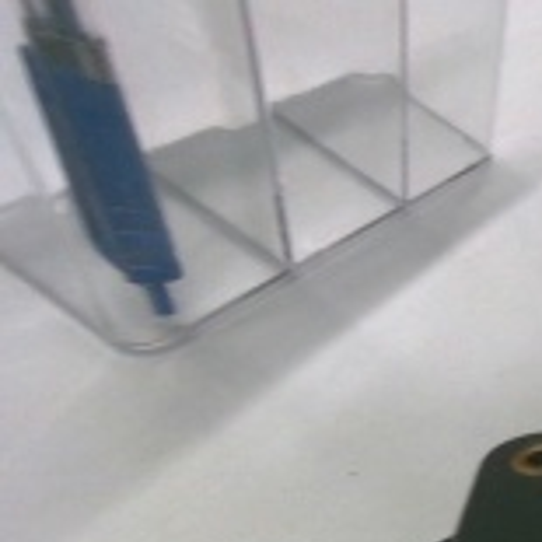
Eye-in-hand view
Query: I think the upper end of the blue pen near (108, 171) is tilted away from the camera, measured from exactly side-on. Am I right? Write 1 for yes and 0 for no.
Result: 0
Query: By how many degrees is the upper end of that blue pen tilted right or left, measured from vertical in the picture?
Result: 21 deg left
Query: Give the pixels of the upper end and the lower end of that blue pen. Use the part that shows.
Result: (41, 0) and (162, 316)
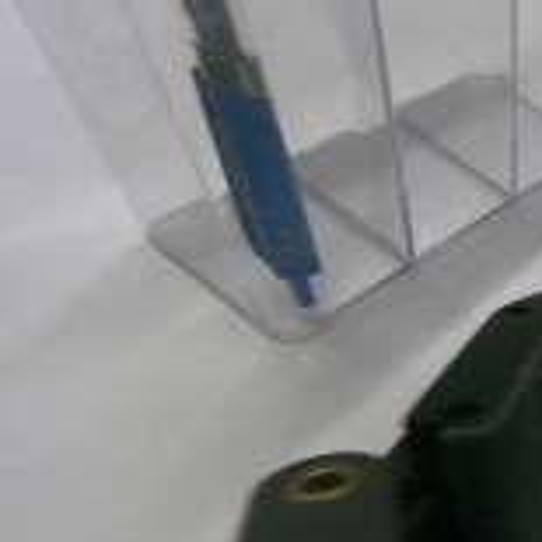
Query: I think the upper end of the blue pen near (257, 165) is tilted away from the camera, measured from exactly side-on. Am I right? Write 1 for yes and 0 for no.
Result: 0
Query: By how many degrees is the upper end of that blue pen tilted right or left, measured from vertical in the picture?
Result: 19 deg left
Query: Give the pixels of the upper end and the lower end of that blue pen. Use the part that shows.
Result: (199, 1) and (306, 307)
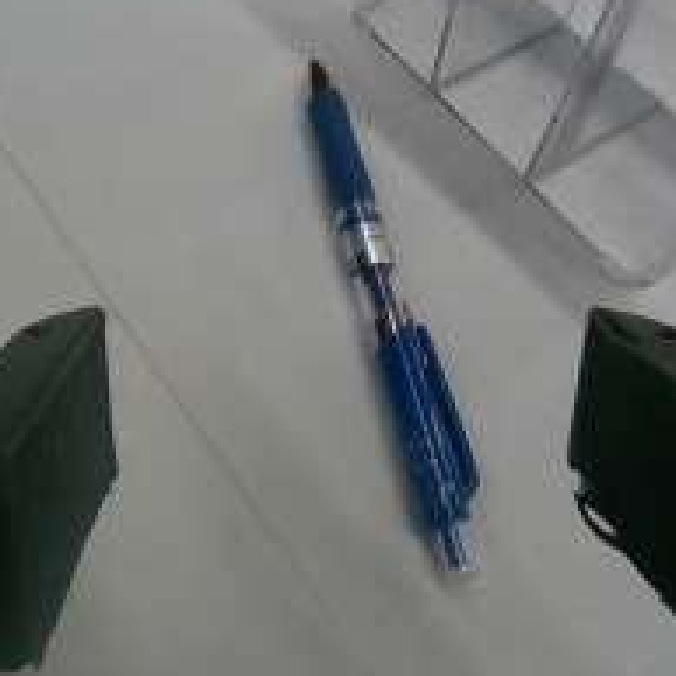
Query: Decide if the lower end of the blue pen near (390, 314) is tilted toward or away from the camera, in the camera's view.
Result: toward the camera
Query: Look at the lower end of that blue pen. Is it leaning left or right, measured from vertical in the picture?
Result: right
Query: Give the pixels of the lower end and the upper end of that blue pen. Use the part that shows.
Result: (473, 570) and (309, 66)
